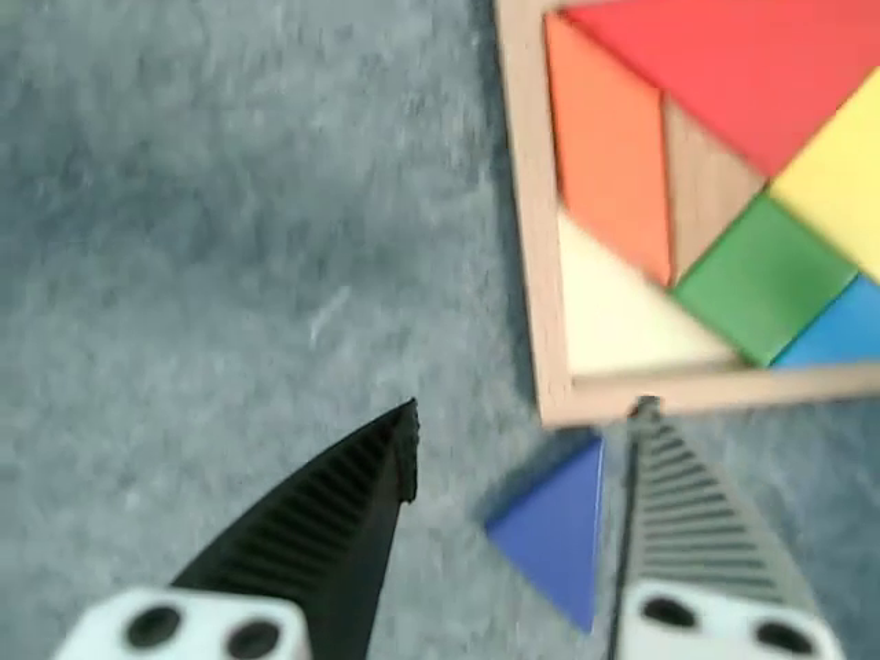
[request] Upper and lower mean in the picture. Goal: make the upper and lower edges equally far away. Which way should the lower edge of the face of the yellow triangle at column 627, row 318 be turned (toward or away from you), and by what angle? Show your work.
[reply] Normal (right, down, forward): [-0.06, 0.26, -0.96]
Result: Turn it 15° toward me
